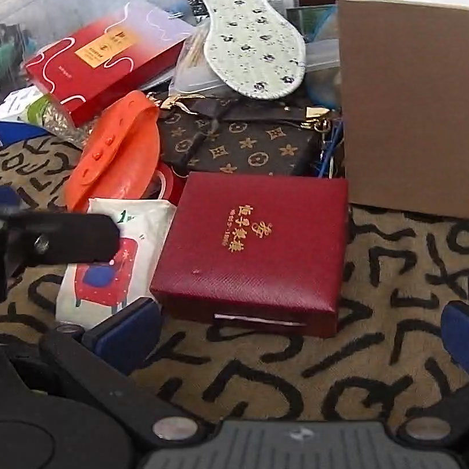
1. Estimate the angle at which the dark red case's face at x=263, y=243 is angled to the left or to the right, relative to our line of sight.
Left by 13 degrees
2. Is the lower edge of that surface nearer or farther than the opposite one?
Nearer
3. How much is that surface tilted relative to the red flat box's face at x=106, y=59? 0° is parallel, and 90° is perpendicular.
13 degrees
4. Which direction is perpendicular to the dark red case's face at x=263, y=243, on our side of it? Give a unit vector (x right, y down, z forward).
(-0.25, -0.51, -0.82)
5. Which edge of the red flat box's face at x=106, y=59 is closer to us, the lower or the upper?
Lower
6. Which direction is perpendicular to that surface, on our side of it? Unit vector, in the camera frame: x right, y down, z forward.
(-0.04, -0.47, -0.88)
